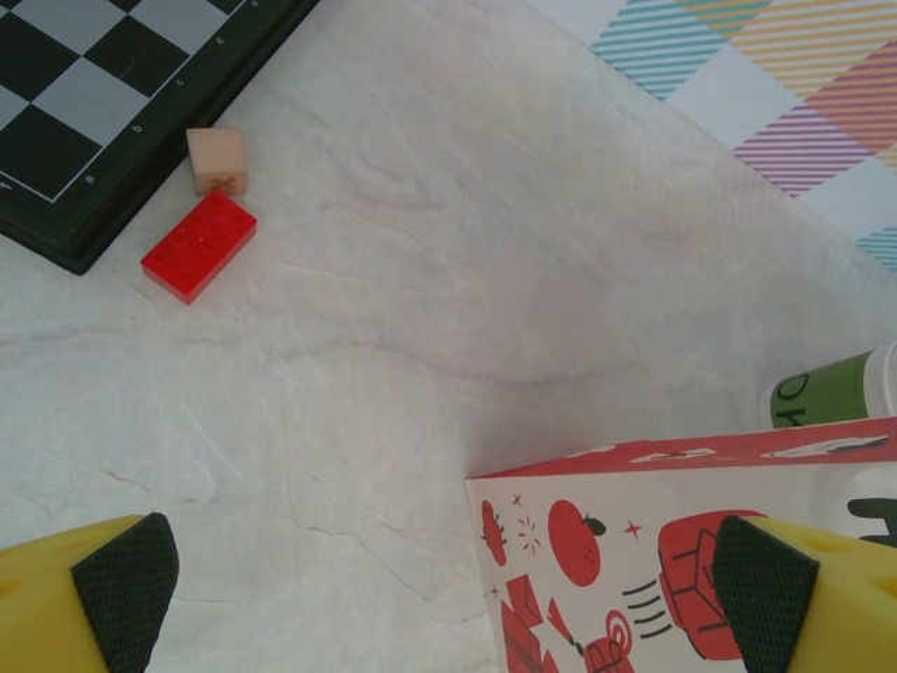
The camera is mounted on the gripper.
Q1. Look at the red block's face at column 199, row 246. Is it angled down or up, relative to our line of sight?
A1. up

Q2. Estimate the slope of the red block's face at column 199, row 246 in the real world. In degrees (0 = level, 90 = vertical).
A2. 4 degrees

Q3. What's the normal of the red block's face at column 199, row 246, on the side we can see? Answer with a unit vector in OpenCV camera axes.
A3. x=0.39, y=-0.21, z=-0.90

